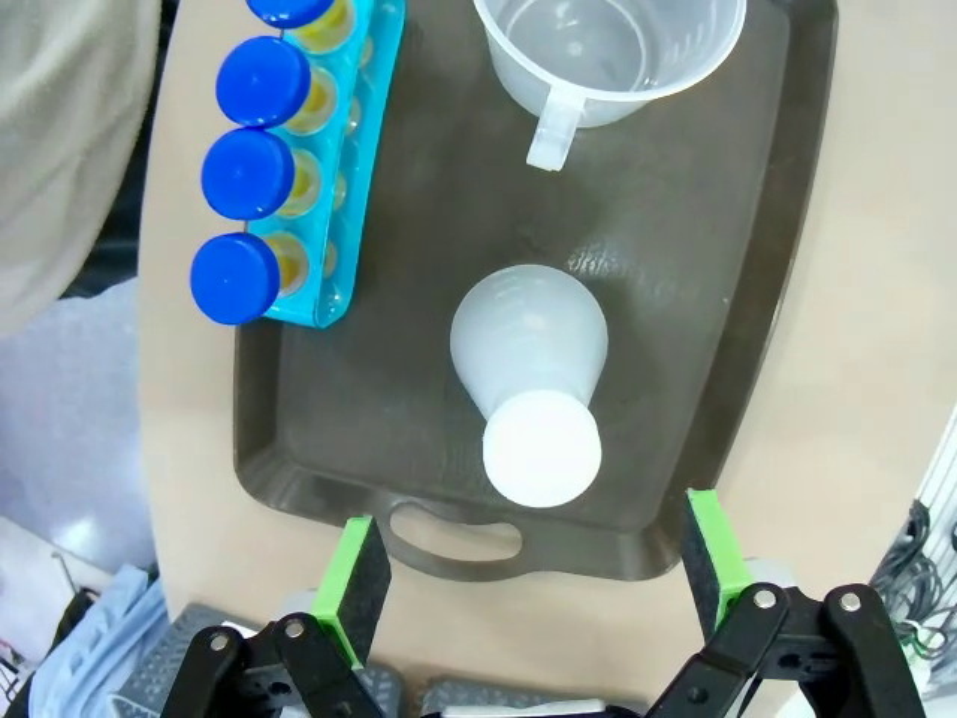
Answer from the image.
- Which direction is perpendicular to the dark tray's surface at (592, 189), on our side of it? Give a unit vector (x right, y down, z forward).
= (-0.06, 0.31, -0.95)
